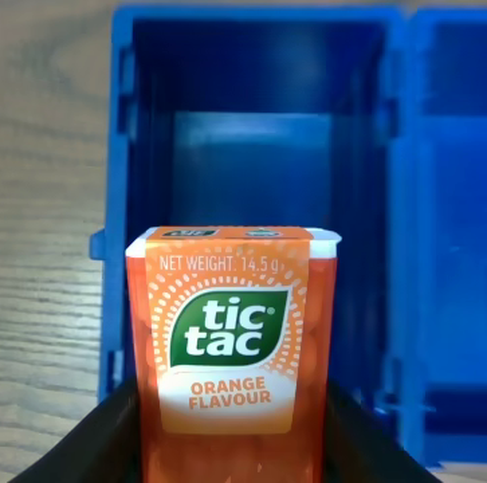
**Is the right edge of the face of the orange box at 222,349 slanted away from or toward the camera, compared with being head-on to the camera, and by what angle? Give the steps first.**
Normal (right, down, forward): x=0.06, y=0.11, z=-0.99
Result: 1° away from the camera

